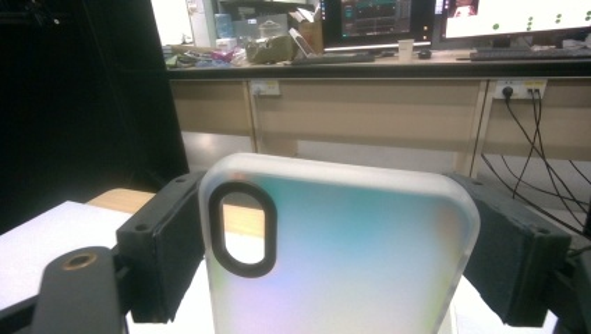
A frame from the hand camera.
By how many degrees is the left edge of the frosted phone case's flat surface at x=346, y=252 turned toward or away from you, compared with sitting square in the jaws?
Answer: 7 deg away
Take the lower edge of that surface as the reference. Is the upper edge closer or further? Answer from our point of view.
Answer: closer
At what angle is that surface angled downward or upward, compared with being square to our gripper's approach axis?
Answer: 4 deg down
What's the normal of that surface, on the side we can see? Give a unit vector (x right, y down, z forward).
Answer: x=-0.11, y=0.36, z=-0.92
